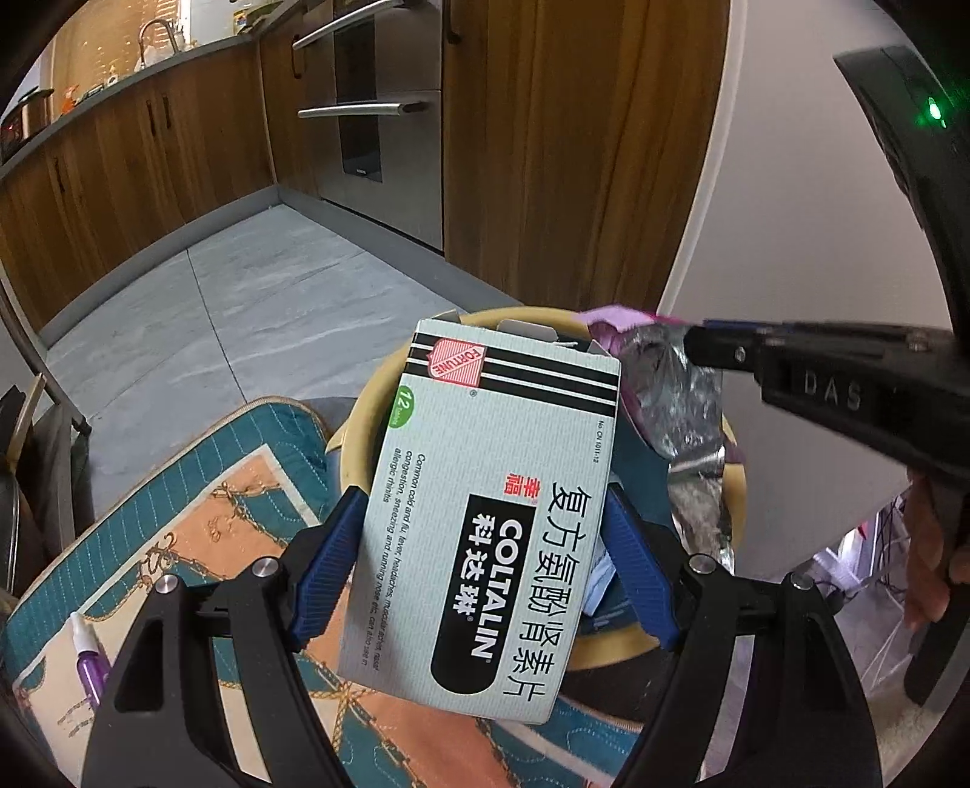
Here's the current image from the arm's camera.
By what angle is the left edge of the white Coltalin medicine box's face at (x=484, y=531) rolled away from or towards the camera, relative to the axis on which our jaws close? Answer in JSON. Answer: {"direction": "away", "degrees": 1}
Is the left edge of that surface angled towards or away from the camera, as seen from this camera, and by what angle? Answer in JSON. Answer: {"direction": "none", "degrees": 0}
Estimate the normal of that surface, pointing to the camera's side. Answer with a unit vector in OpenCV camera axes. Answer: x=0.01, y=-0.32, z=-0.95
